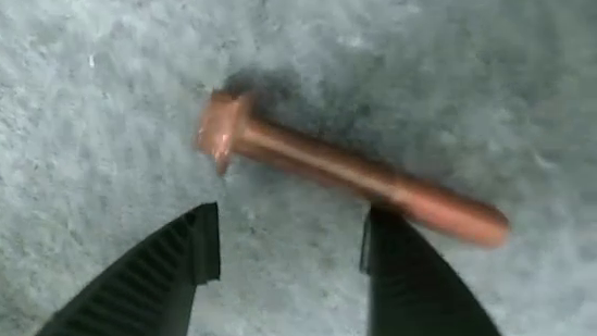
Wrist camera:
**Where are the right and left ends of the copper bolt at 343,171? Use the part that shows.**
508,233 and 200,117

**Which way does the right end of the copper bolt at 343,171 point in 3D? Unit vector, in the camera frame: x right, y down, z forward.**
[0.92, 0.34, 0.20]

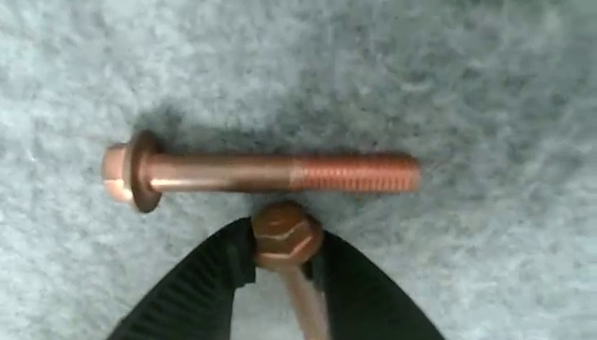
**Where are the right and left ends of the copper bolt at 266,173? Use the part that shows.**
420,173 and 102,174

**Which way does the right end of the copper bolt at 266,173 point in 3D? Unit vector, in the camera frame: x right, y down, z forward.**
[1.00, -0.01, -0.07]

